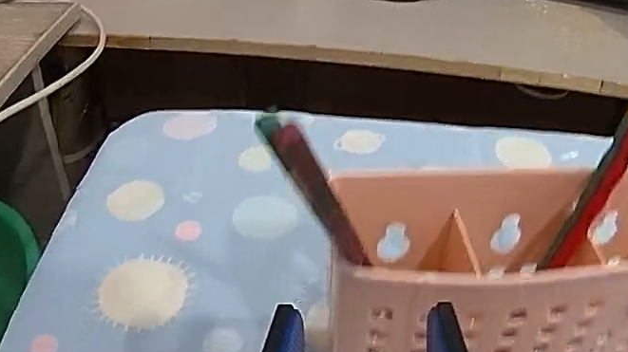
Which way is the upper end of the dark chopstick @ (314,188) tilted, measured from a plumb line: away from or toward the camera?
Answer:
toward the camera
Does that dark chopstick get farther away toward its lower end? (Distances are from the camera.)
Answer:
yep
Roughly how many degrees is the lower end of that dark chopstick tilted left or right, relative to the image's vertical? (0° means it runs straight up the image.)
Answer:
31° right
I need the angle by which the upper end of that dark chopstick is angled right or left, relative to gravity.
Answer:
21° left
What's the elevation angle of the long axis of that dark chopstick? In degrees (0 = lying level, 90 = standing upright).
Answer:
66°
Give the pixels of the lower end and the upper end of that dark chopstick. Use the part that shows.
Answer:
(361,266) and (268,110)
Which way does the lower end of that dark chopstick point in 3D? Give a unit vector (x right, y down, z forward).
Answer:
x=0.33, y=0.57, z=0.76
